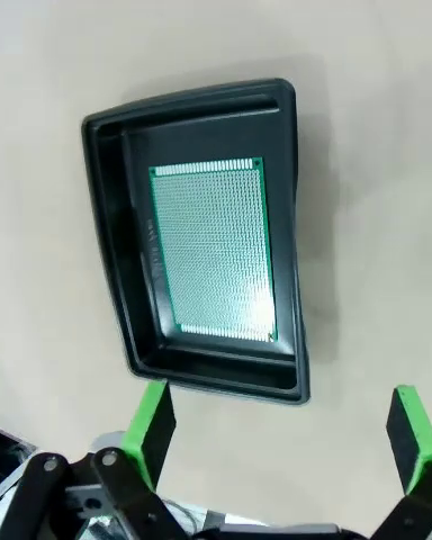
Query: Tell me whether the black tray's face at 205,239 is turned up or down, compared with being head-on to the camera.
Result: Down
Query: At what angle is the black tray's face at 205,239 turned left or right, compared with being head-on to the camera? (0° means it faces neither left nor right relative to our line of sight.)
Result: Left by 29°
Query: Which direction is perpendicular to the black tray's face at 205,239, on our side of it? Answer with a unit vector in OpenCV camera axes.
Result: (-0.43, 0.34, -0.83)
